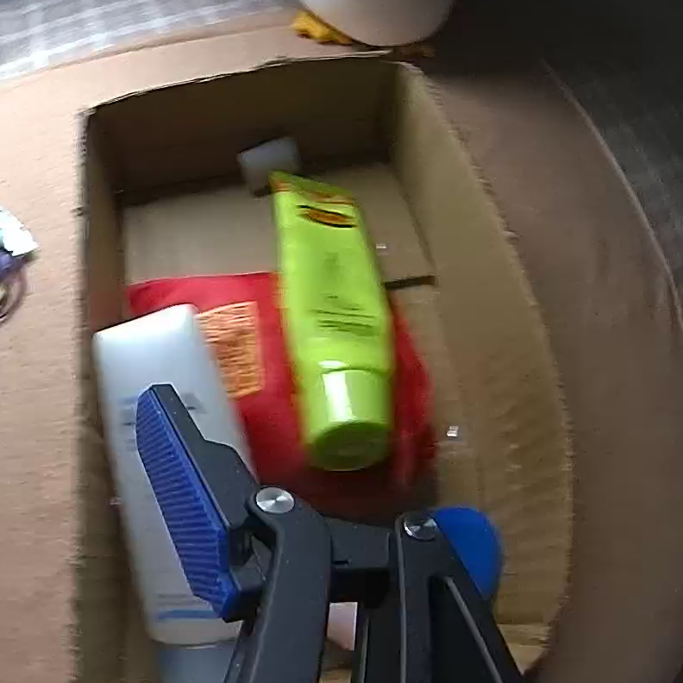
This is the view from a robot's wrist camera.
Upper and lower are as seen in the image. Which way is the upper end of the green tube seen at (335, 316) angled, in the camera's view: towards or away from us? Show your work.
Ends: upper (302, 164); lower (351, 470)
Axis, lower to upper (right, down, forward): [-0.12, -0.68, 0.72]
Result: Away.
